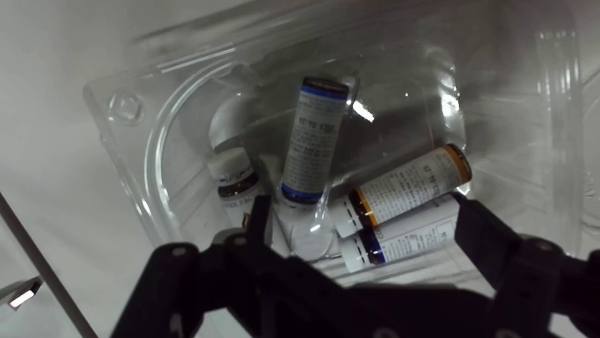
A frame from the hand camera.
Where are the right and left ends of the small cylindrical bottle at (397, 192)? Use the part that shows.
(465, 158) and (334, 224)

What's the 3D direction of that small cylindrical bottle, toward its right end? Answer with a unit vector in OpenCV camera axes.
[0.87, -0.47, -0.14]

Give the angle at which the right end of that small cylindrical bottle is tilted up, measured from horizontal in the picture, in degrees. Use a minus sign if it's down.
26

